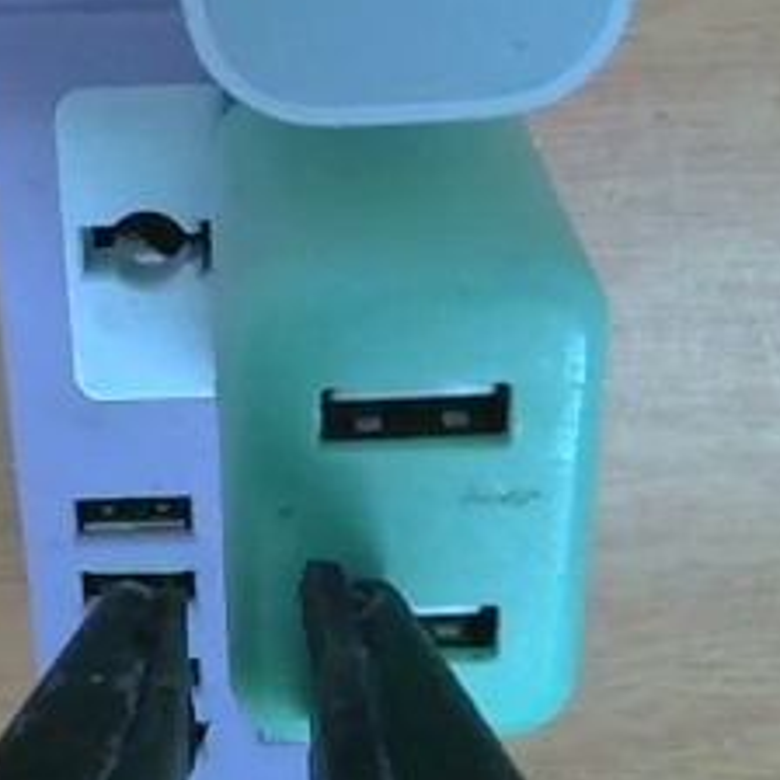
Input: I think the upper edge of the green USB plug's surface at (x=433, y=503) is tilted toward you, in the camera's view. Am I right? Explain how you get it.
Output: Normal (right, down, forward): (0.10, 0.48, -0.87)
Result: yes
